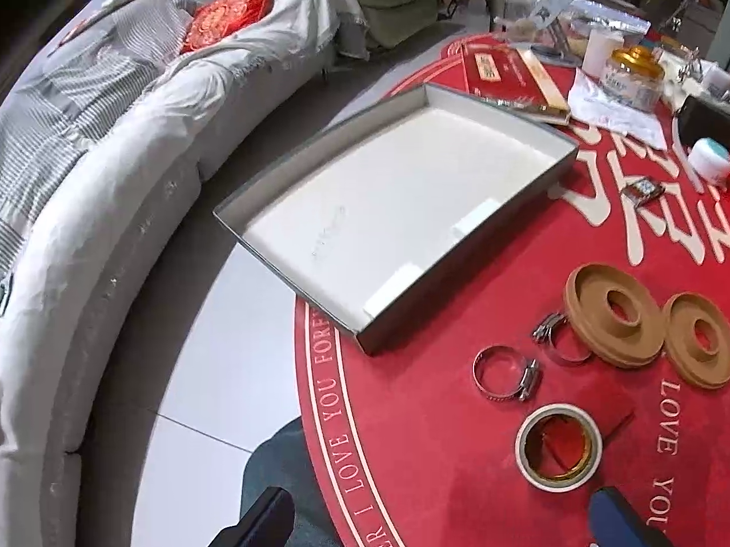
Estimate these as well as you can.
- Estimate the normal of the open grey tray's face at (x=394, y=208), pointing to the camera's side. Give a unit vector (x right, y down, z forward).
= x=-0.19, y=-0.59, z=-0.79
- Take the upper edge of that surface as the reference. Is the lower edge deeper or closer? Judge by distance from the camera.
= closer
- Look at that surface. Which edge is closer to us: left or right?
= right
